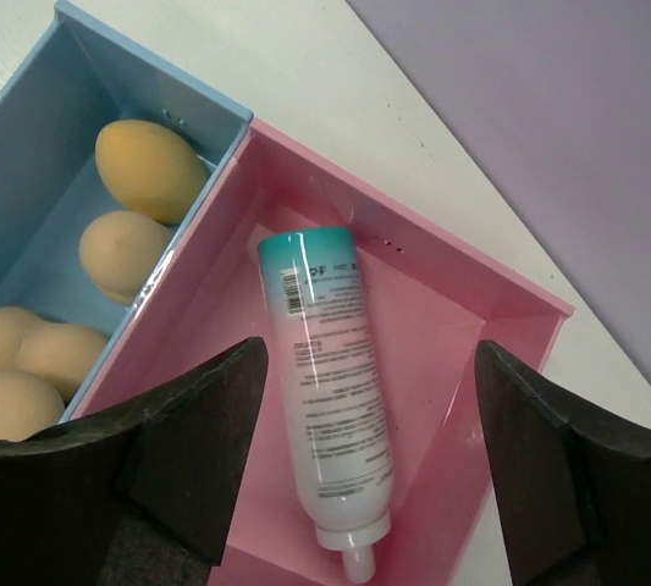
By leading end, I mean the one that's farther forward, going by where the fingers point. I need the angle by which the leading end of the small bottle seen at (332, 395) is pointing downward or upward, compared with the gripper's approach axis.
38° up

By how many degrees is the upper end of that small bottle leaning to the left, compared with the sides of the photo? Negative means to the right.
9

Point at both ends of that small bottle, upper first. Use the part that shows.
(305, 230) and (364, 582)

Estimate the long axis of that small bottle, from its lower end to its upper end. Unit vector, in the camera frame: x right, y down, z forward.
[-0.16, -0.99, 0.05]

